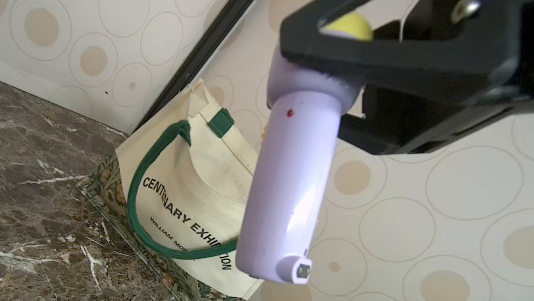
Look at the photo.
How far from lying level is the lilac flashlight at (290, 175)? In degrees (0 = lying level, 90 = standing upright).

47°.

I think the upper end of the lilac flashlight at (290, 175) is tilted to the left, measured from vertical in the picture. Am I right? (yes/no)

No.

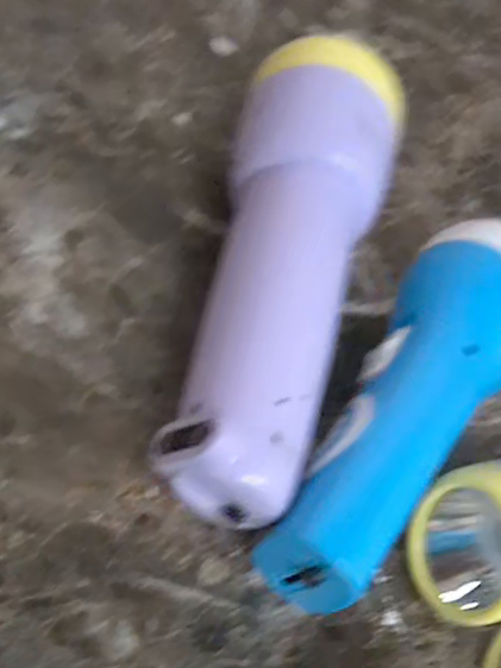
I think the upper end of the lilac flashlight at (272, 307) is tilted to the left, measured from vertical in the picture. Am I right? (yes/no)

No.

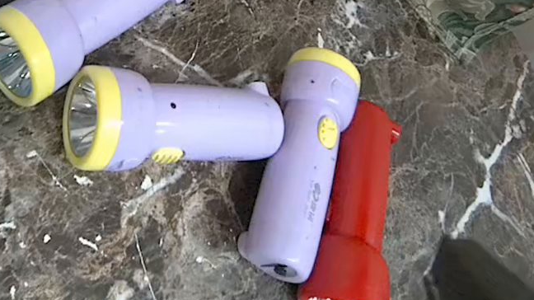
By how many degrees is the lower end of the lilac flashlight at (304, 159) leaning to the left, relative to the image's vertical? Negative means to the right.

14

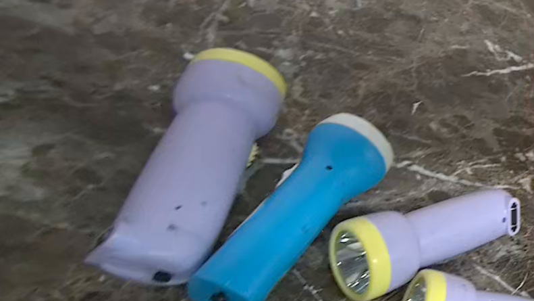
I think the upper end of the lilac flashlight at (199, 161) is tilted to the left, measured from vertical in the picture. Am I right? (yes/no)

No.

